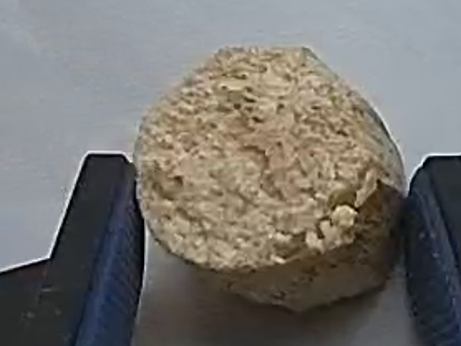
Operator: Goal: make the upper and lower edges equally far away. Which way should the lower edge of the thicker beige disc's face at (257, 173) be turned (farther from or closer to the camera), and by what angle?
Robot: turn it farther from the camera by 21°
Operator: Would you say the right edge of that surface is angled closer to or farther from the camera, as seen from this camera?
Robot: closer to the camera
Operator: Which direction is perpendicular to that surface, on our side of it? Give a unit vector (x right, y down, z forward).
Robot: x=-0.24, y=-0.35, z=-0.90
